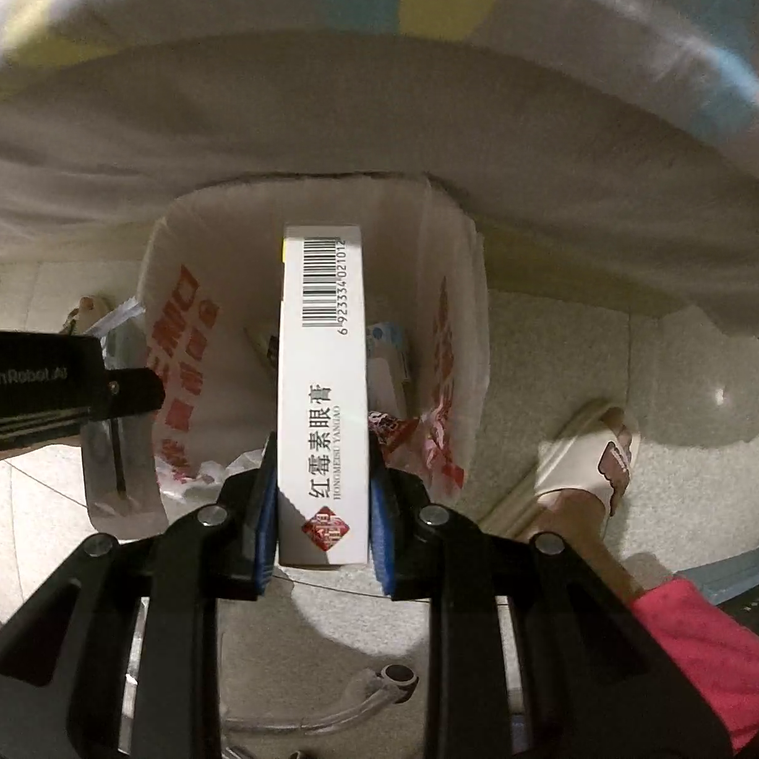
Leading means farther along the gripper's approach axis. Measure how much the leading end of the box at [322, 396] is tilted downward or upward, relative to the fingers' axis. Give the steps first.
Ends: upper [321, 226]; lower [324, 565]
Axis, lower to upper (right, down, forward): x=-0.04, y=-0.98, z=0.19
Fingers: x=-0.14, y=-0.33, z=0.93
Result: 60 degrees up.
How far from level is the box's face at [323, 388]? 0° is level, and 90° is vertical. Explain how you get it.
Normal (right, down, forward): x=0.12, y=-0.19, z=-0.97
Up: x=-0.03, y=-0.05, z=-1.00
Result: 12 degrees.
